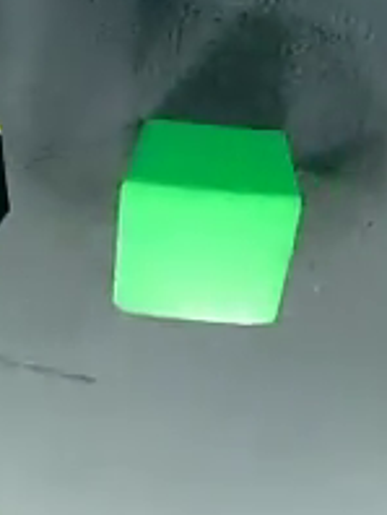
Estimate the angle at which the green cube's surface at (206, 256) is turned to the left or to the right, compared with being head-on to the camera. left by 2 deg
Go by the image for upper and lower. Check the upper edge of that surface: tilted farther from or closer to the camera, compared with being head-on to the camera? closer
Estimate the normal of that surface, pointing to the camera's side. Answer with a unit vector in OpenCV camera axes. x=-0.06, y=0.60, z=-0.80
